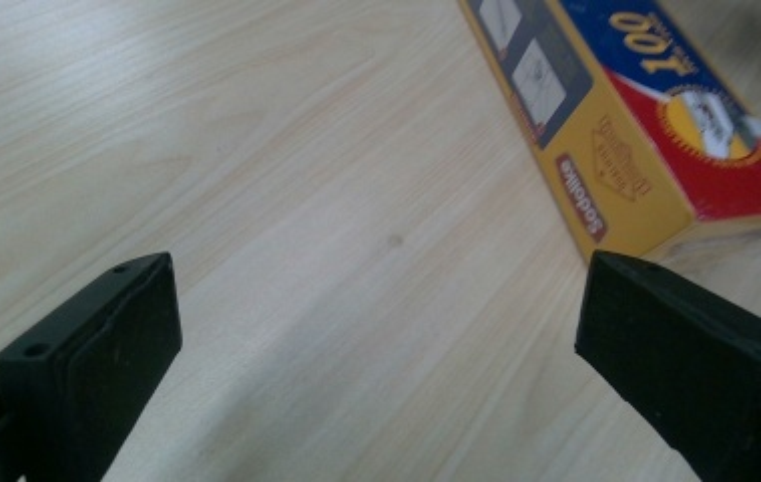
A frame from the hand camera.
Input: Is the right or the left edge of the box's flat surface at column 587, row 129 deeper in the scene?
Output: left
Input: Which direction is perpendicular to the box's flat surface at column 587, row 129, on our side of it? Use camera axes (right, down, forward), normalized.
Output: x=-0.96, y=0.08, z=-0.27
